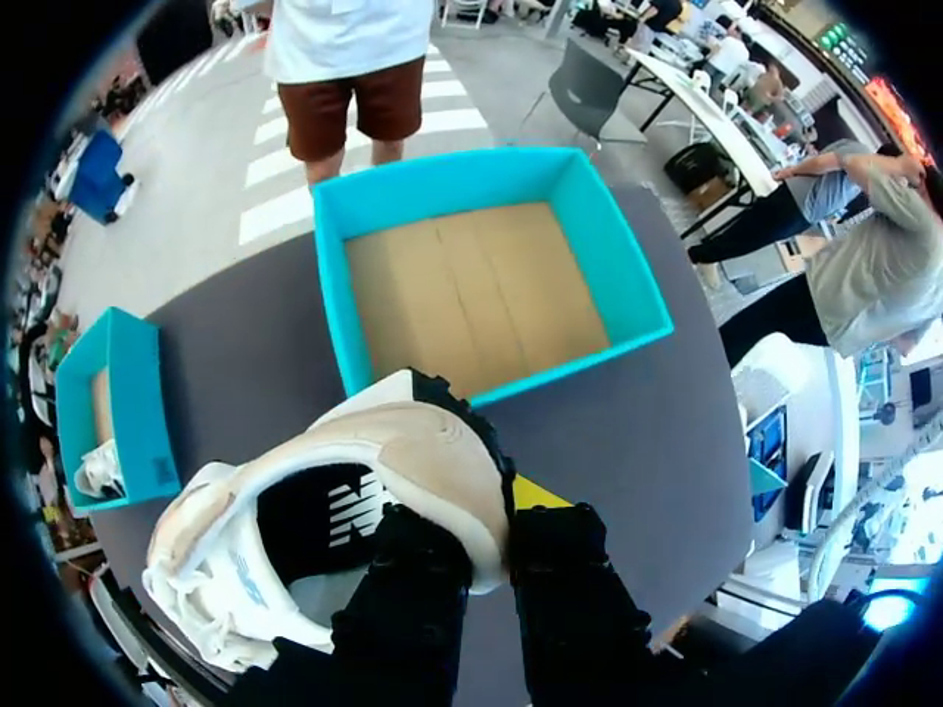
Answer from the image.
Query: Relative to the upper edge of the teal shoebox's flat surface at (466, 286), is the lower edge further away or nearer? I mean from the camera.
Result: nearer
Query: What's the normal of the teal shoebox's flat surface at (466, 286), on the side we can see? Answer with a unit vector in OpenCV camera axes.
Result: (0.14, -0.19, -0.97)
